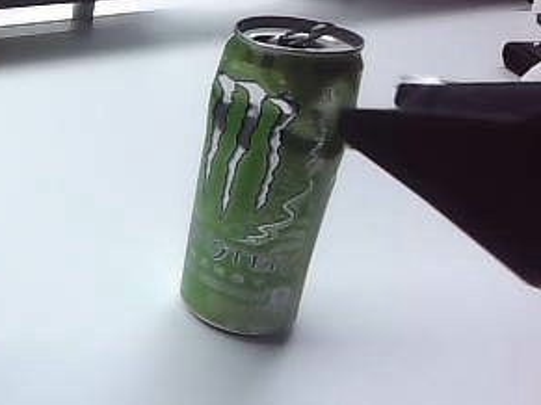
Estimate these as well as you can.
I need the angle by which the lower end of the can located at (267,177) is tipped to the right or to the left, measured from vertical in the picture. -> 12° left
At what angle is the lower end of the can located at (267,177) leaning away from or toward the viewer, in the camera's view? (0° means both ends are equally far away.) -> 29° away
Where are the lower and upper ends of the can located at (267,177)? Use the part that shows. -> (234,332) and (302,18)
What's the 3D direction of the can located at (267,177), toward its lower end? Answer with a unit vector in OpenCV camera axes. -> [-0.18, 0.85, 0.49]
